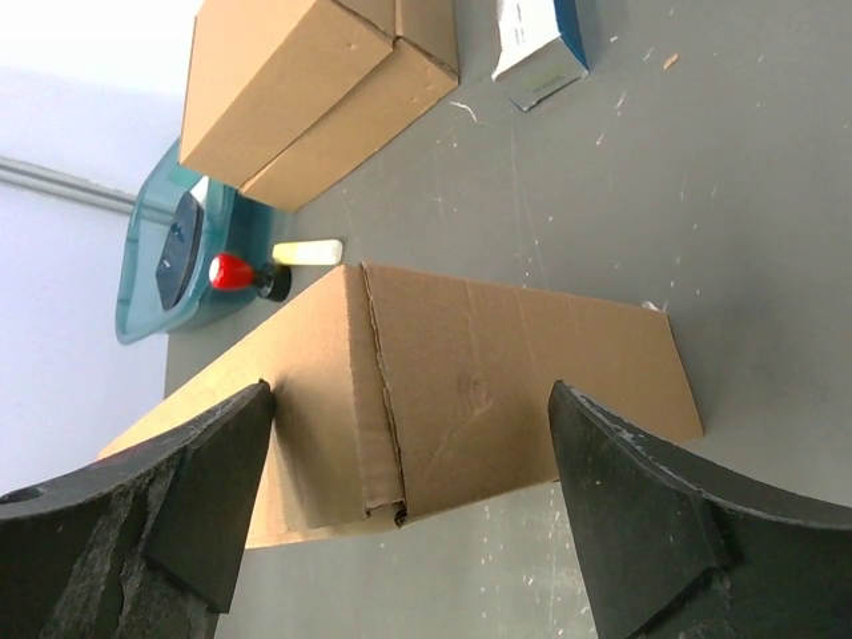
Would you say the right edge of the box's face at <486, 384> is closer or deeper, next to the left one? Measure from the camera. deeper
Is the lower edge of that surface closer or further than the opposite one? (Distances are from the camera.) closer
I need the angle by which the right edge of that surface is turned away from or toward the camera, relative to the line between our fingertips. 40 degrees away
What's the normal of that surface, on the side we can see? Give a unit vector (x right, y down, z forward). [0.65, -0.32, -0.68]
